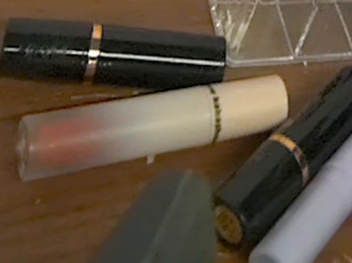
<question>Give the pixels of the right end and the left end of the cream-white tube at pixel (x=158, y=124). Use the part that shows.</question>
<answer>(x=287, y=98) and (x=16, y=152)</answer>
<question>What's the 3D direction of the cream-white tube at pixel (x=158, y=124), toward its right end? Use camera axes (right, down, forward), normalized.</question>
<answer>[0.95, -0.12, 0.29]</answer>
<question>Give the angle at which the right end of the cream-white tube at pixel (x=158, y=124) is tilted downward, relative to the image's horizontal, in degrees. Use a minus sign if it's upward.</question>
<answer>-11</answer>
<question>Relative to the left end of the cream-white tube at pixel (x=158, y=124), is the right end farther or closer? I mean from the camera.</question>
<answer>farther</answer>
